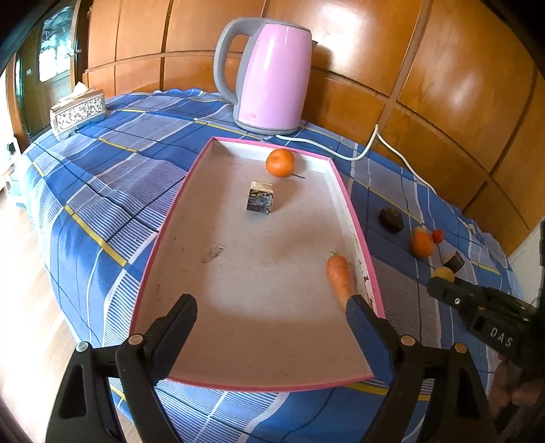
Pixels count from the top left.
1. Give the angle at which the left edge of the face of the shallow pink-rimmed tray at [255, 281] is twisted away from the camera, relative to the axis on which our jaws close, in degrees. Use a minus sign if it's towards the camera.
-11
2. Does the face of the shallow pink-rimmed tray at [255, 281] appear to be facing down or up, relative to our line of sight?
Up.
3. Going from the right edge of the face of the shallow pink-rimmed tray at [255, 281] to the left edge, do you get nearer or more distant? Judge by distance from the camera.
Nearer.
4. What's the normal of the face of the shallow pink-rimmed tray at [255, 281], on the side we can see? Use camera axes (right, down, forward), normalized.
x=0.21, y=-0.68, z=-0.70
